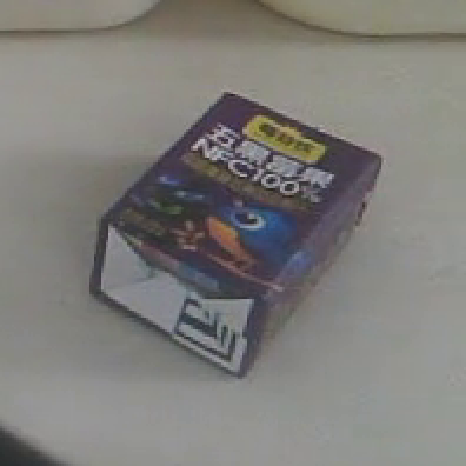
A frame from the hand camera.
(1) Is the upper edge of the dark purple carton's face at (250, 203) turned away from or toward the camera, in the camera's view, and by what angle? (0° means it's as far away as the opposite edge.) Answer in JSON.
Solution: {"direction": "away", "degrees": 51}
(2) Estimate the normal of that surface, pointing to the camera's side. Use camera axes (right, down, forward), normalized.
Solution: [0.21, -0.74, -0.64]
